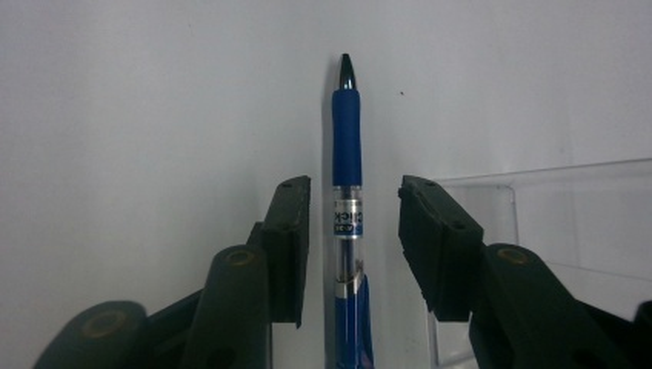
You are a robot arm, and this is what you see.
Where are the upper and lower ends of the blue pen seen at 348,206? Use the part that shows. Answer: 345,54 and 351,368
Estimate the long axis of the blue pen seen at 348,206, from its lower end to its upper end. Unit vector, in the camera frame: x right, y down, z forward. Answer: x=-0.02, y=-1.00, z=0.05
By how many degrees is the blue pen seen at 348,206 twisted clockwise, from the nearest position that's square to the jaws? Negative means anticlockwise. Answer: -1
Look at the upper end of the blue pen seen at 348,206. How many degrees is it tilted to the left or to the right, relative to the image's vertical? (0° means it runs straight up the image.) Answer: left by 1 degree
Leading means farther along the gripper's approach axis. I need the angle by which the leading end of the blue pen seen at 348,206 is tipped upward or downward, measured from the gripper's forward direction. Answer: up by 69 degrees
